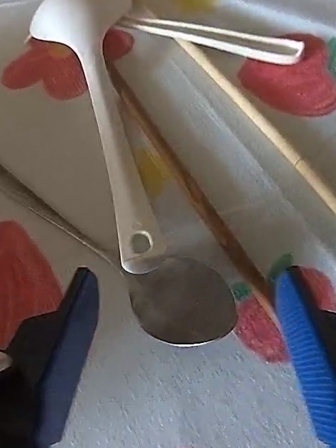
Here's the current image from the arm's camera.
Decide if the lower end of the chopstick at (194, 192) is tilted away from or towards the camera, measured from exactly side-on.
towards
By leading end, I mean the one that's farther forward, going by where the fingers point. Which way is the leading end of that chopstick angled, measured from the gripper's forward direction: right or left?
left
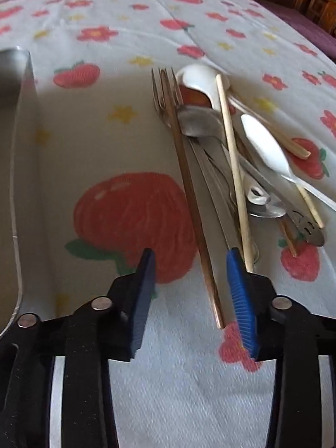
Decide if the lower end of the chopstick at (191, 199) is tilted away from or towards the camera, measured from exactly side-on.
towards
